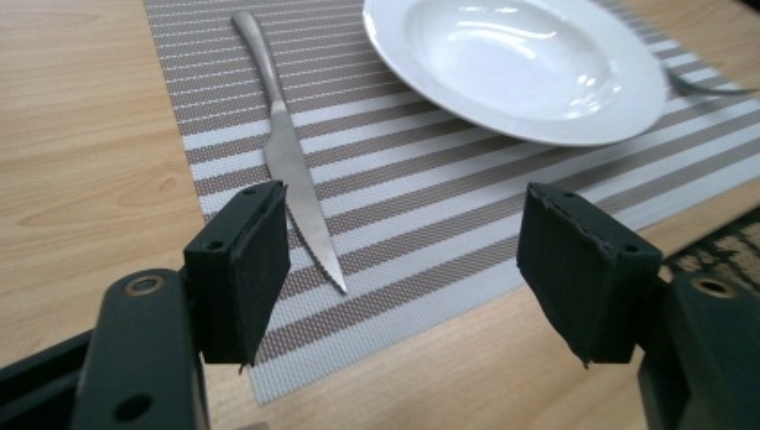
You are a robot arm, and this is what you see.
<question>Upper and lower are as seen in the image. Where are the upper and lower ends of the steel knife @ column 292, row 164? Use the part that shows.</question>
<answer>column 247, row 12 and column 332, row 298</answer>
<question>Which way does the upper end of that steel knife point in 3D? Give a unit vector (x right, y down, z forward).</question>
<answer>(-0.33, -0.81, 0.49)</answer>
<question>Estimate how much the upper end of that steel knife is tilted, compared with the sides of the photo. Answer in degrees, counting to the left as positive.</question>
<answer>16</answer>
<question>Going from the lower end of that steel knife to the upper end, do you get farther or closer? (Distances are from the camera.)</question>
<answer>Farther.</answer>
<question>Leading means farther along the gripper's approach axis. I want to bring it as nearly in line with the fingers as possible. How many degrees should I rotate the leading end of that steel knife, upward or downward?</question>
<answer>Turn it 42° down.</answer>
